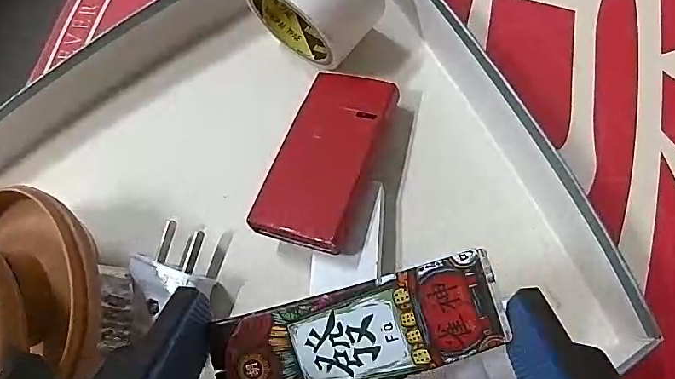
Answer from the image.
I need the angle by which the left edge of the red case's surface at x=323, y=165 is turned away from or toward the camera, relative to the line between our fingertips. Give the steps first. Normal (right, down, forward): [-0.23, -0.44, -0.87]
Line between the fingertips: [1.00, 0.00, -0.04]
Result: away by 12 deg
